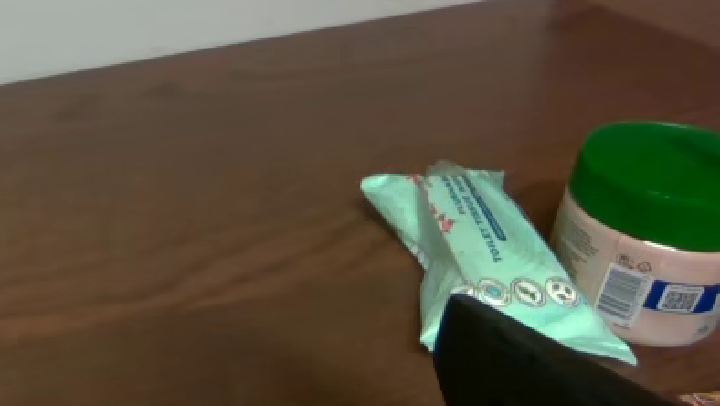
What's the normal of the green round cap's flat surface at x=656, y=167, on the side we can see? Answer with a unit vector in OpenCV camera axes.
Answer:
(0.07, -0.78, -0.63)
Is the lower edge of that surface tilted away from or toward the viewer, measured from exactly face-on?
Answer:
toward the viewer
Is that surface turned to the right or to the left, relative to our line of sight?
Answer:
to the right
